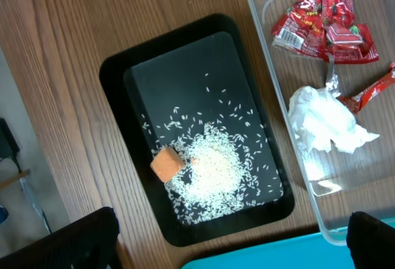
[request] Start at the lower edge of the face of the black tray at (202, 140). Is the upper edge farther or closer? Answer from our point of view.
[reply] closer
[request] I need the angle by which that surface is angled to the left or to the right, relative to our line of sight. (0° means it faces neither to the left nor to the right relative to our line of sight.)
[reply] left by 12°
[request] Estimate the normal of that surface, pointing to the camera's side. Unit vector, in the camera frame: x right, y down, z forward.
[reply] [-0.23, 0.14, -0.96]
